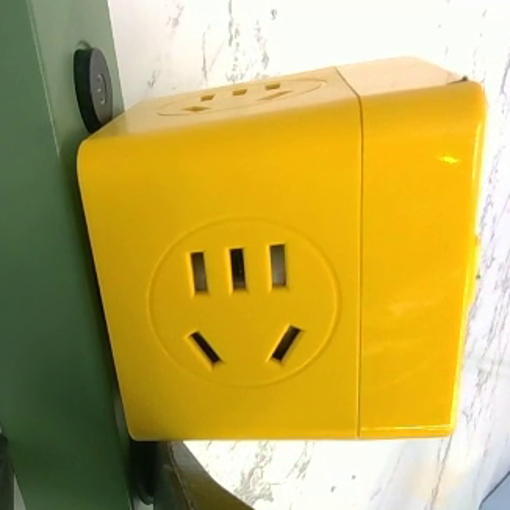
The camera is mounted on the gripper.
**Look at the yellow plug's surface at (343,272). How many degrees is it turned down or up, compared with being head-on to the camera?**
Down by 22 deg

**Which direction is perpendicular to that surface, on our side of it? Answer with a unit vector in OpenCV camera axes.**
(-0.02, 0.35, -0.94)

